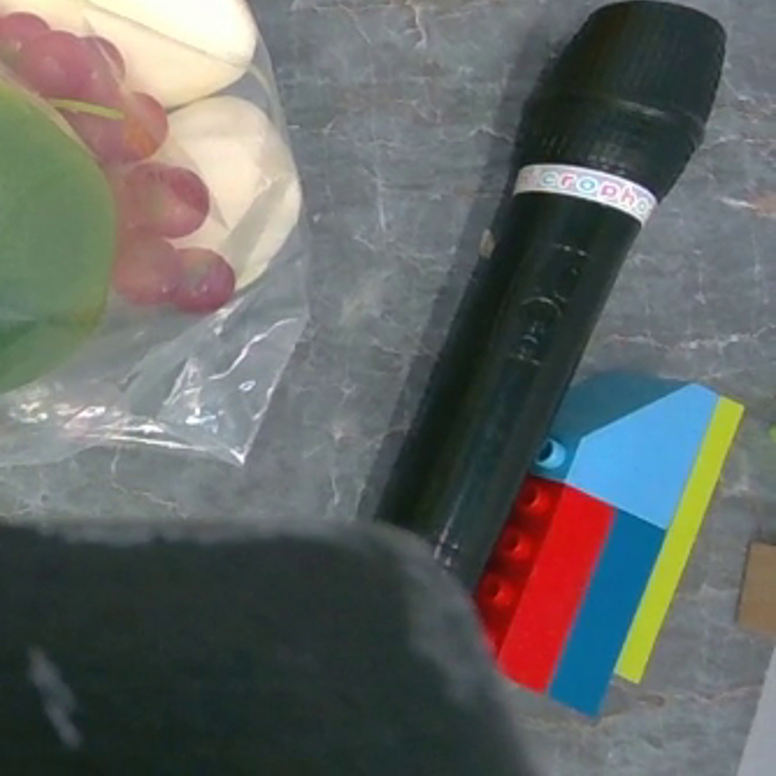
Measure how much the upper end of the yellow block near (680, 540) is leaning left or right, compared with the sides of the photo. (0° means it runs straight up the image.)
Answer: 21° right
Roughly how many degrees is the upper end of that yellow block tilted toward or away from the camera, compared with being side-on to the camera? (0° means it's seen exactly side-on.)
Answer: 6° away
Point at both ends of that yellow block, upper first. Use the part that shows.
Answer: (733, 401) and (626, 679)
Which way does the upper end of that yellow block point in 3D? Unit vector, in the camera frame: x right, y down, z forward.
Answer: (0.36, -0.92, 0.14)
